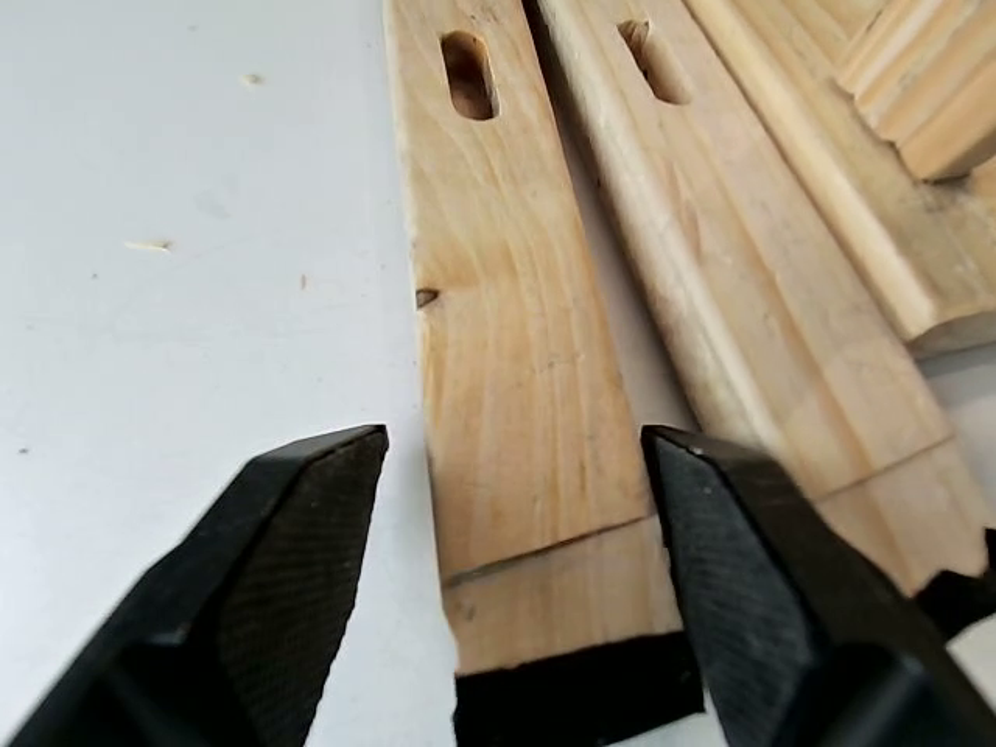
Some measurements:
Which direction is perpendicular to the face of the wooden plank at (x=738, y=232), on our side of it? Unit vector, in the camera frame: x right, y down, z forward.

[-0.05, -0.41, -0.91]

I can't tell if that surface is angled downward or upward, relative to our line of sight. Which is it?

Up.

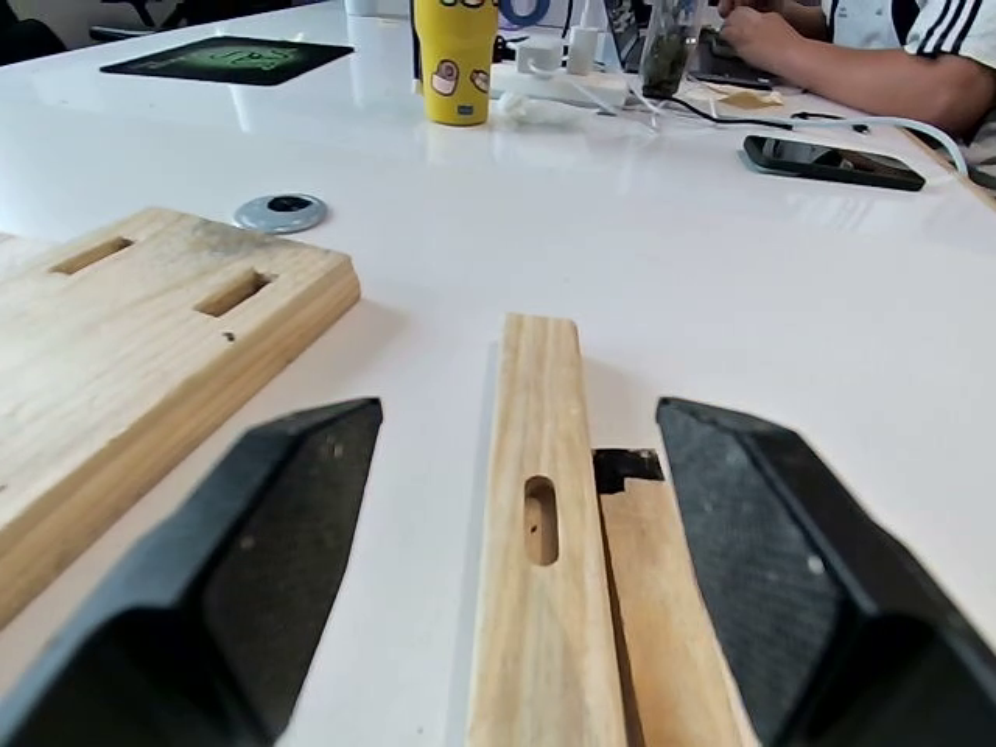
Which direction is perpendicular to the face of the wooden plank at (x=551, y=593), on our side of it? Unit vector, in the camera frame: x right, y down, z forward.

[0.04, -0.74, -0.67]

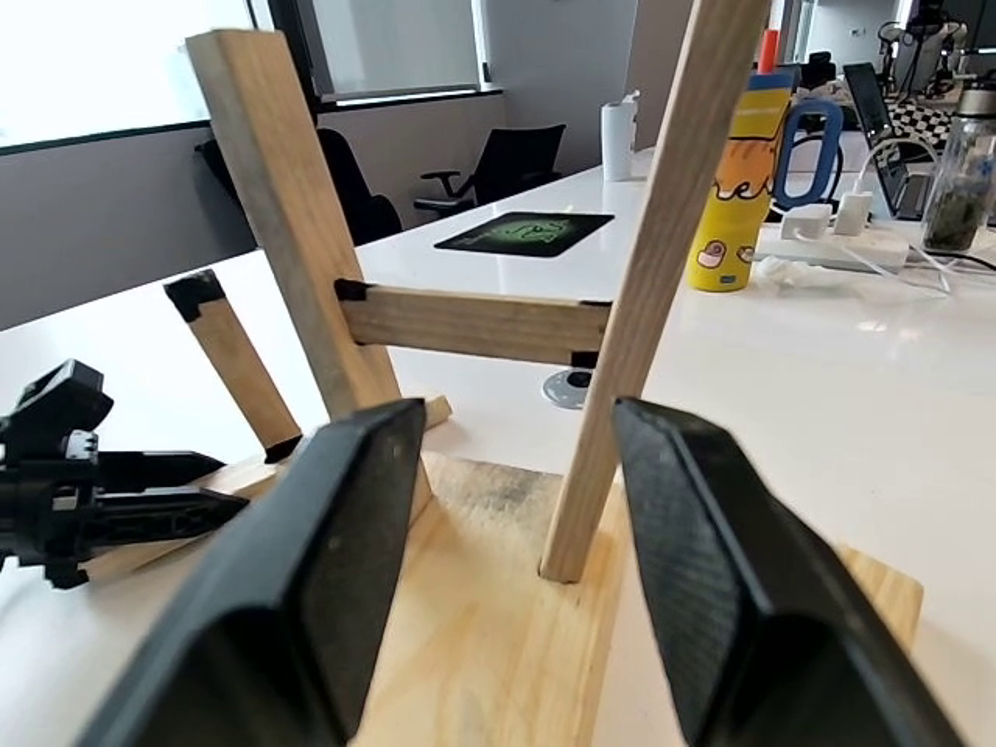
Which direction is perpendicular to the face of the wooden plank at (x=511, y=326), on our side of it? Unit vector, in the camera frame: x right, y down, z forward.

[-0.35, 0.35, -0.87]

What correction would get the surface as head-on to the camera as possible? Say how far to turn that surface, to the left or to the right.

Turn it right by 20°.

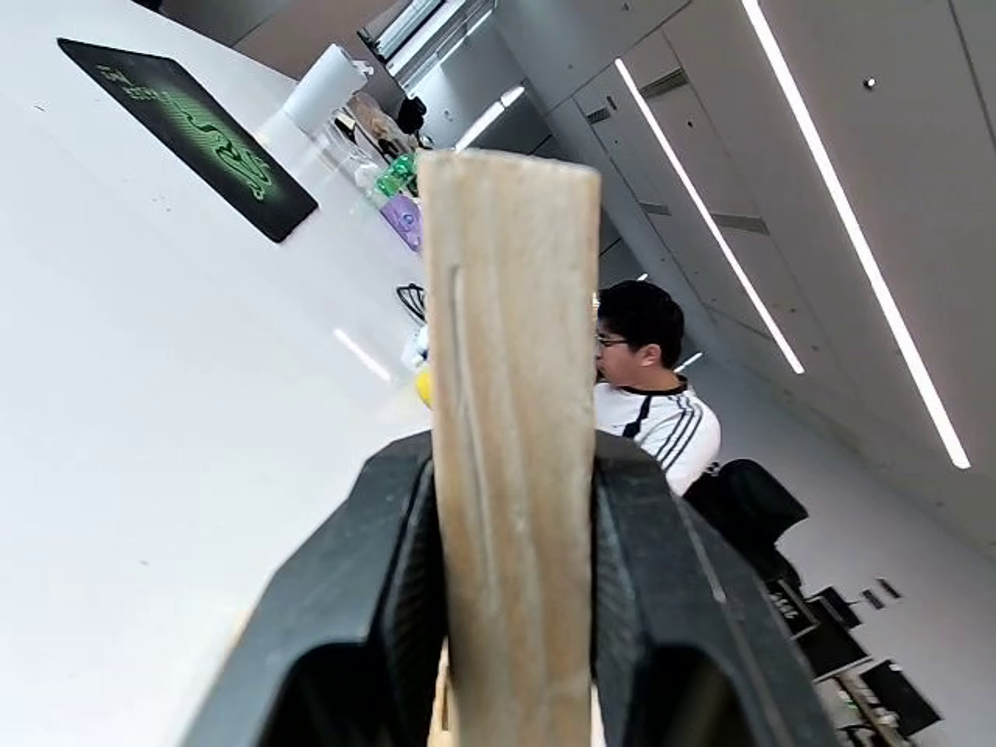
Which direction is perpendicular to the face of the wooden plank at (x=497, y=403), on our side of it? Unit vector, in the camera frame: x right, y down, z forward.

[-0.01, 0.07, -1.00]

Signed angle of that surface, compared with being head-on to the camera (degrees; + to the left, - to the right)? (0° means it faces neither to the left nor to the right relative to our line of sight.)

0

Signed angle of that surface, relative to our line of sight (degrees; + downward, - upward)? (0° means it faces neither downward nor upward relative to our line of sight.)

8

